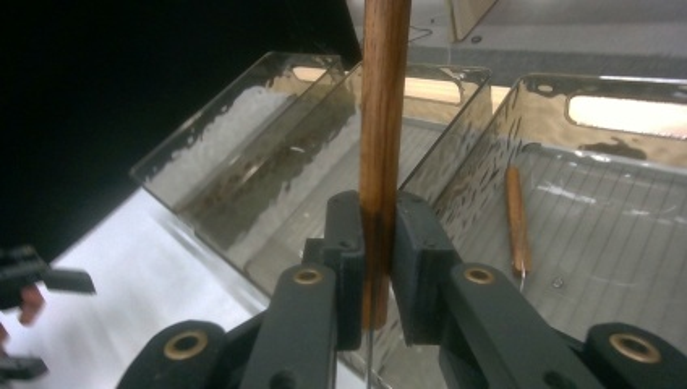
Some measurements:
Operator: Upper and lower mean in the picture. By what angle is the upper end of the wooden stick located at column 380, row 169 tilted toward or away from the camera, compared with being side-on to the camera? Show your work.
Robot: Ends: upper column 385, row 0; lower column 375, row 327
Axis, lower to upper (right, down, forward): x=0.00, y=-0.95, z=-0.30
Result: 16° toward the camera
